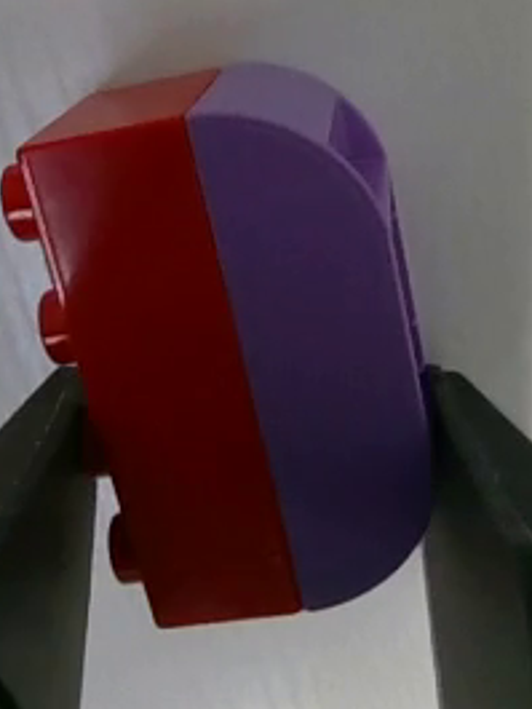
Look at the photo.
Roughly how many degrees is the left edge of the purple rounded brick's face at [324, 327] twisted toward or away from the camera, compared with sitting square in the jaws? Toward by 1 degree.
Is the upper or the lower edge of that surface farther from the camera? Lower.
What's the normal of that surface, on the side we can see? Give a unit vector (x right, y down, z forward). x=0.02, y=0.40, z=-0.91
